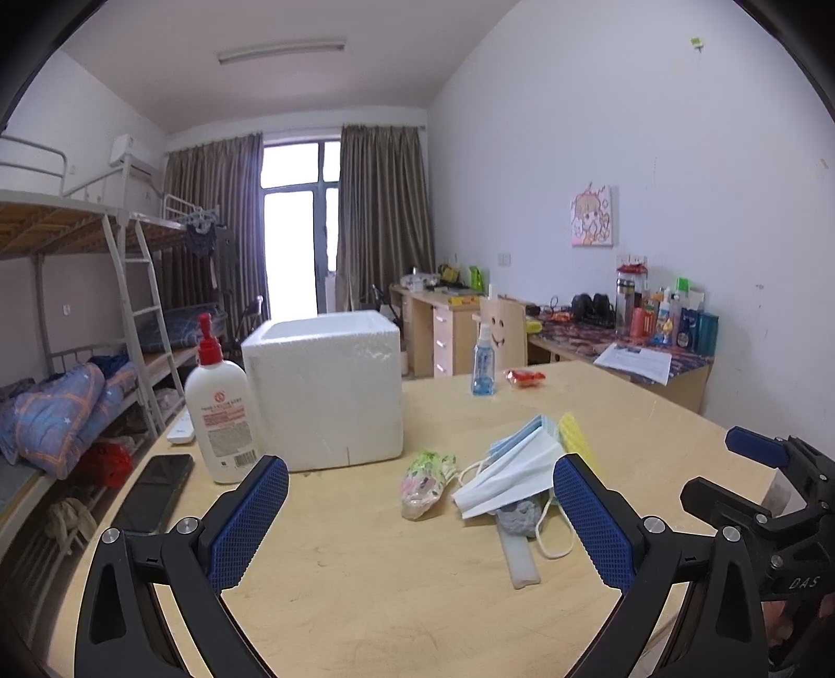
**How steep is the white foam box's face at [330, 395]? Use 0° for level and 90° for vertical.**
90°

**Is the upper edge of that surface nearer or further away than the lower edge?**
nearer

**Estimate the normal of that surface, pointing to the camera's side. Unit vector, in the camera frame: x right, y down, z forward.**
(0.29, 0.21, -0.93)

